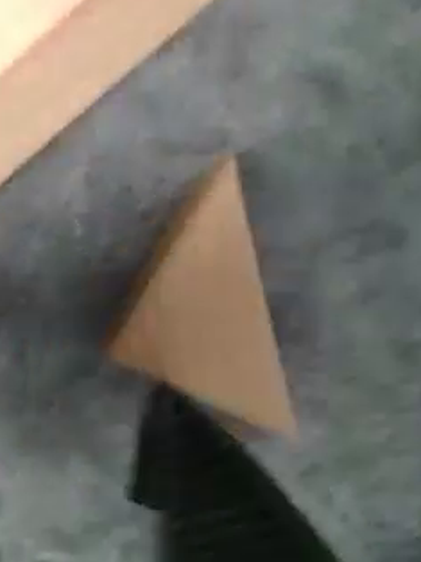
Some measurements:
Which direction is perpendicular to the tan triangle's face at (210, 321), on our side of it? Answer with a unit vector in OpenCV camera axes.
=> [0.24, 0.39, -0.89]
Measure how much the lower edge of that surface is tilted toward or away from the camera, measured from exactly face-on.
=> 27° away from the camera
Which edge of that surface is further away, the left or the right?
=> the right edge
